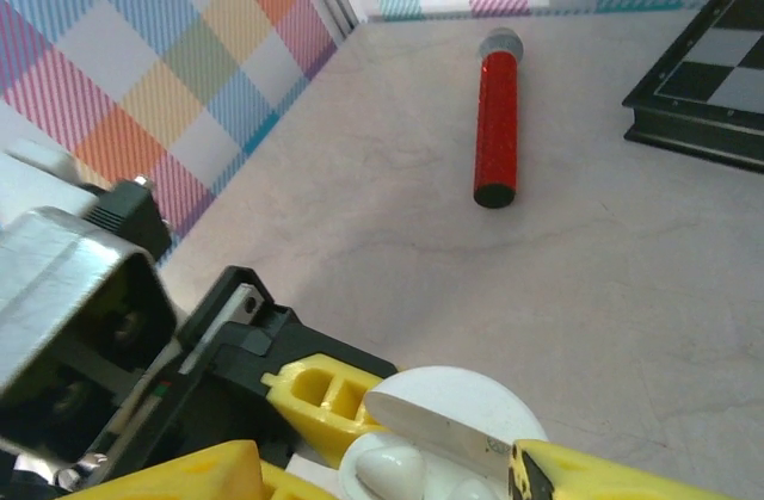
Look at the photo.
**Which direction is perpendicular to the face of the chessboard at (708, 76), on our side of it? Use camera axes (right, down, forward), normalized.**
[-0.42, -0.55, -0.72]

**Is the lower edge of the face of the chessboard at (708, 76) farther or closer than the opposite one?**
Closer

